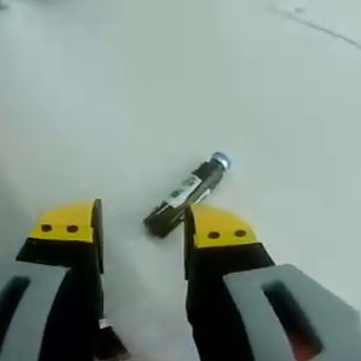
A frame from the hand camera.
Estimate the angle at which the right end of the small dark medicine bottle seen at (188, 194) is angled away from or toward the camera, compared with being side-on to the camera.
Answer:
away from the camera by 15°
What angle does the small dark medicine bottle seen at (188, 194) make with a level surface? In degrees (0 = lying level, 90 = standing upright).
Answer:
1°
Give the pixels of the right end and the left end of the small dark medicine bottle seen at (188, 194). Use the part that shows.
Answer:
(226, 156) and (148, 231)
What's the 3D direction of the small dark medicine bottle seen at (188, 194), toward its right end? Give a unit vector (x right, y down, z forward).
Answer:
(0.69, -0.67, 0.27)
